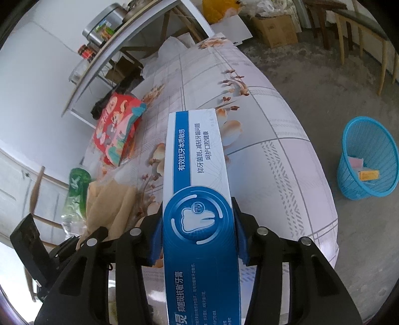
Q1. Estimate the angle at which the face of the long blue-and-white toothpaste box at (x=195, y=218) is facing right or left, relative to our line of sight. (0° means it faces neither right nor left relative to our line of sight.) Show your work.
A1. Normal (right, down, forward): [-0.04, -0.53, -0.85]
Result: 4 degrees left

